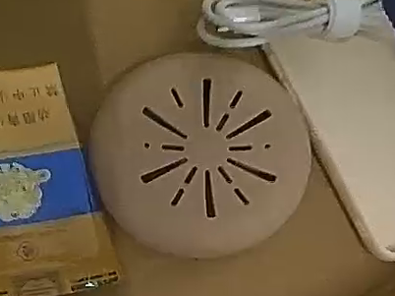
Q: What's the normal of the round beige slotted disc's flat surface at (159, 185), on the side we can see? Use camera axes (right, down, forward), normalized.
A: [0.25, -0.21, -0.94]
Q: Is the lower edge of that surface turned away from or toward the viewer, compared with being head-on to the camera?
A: Toward the viewer
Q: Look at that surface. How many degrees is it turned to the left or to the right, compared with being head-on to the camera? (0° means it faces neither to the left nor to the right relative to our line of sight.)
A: 12 degrees to the right
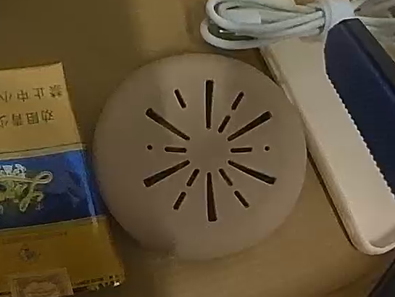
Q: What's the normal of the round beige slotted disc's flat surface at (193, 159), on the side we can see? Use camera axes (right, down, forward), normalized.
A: [0.27, -0.15, -0.95]
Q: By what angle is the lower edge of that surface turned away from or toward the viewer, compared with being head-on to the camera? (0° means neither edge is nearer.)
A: 8 degrees toward the viewer
